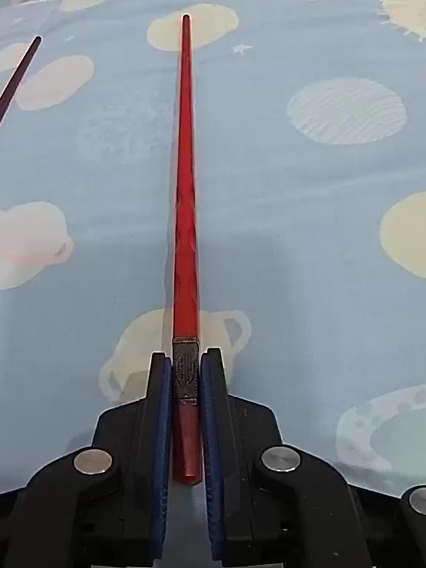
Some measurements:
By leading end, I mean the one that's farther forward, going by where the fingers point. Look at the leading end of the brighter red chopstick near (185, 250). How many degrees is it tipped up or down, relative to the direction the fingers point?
37° up

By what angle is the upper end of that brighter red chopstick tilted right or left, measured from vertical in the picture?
0°

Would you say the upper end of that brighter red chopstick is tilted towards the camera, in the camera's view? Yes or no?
no

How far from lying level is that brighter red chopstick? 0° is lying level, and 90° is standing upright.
1°

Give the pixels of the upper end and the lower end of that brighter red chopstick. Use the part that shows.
(184, 15) and (187, 484)

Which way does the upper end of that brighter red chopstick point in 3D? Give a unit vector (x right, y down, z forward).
x=-0.04, y=-0.83, z=0.56

